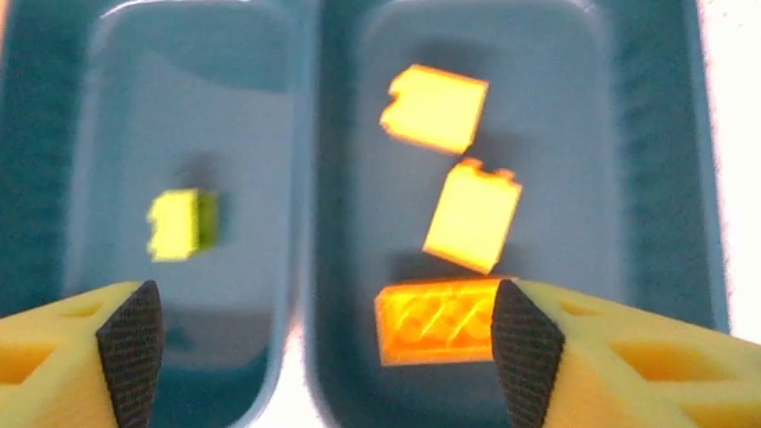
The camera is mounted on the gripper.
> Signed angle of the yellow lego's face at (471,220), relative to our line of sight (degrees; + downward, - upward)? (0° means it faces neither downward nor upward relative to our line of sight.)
3
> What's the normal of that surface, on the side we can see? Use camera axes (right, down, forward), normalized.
[-0.12, 0.04, -0.99]
